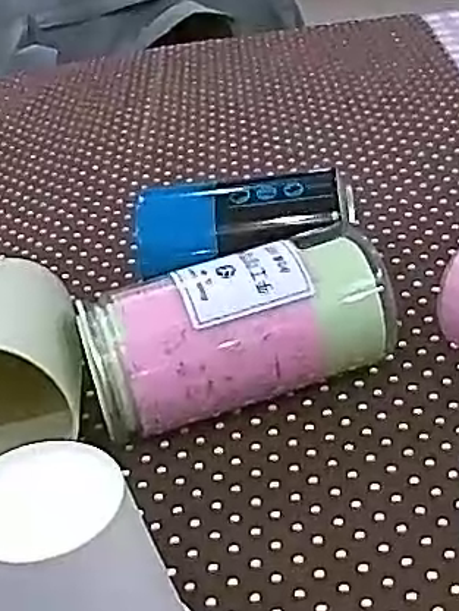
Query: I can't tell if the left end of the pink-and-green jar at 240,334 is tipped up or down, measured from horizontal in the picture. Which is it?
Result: Down.
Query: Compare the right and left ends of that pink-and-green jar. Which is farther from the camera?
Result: Right.
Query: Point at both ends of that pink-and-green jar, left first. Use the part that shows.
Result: 92,379 and 387,285
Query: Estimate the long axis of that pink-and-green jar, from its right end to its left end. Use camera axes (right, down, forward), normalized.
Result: [-0.94, 0.29, -0.19]
